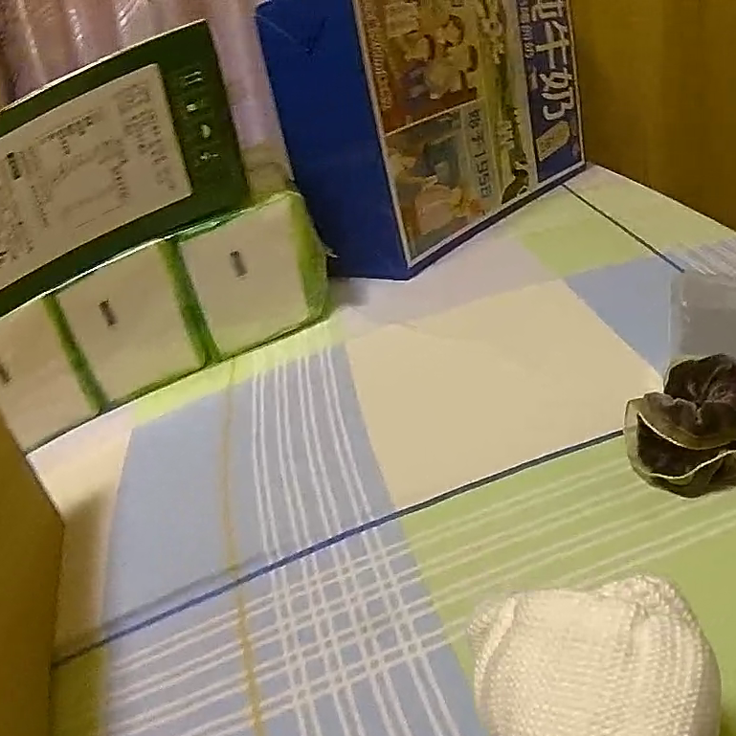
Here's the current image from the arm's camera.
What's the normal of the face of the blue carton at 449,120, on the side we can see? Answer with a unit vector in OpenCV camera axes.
(0.73, 0.12, -0.67)
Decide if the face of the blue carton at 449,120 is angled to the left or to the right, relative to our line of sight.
right
